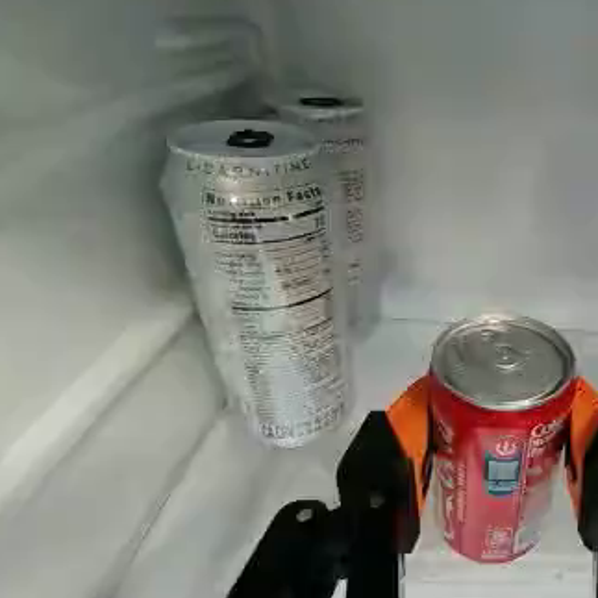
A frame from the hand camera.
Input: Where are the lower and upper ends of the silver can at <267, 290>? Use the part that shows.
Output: <298, 445> and <235, 120>
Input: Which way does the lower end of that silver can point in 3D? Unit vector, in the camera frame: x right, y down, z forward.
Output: [0.11, 0.85, 0.51]
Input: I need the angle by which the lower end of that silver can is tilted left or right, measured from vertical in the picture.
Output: 11° right.
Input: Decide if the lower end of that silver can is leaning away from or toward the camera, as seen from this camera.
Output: Away from the camera.
